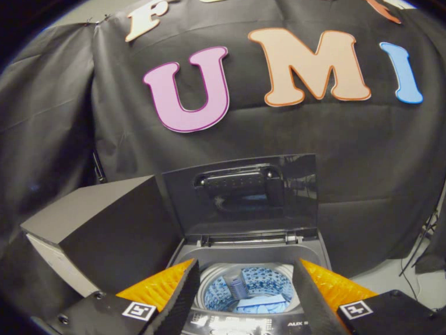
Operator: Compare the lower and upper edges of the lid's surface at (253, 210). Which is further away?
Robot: Lower
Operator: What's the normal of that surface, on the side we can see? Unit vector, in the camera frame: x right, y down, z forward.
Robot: [-0.24, 0.28, -0.93]
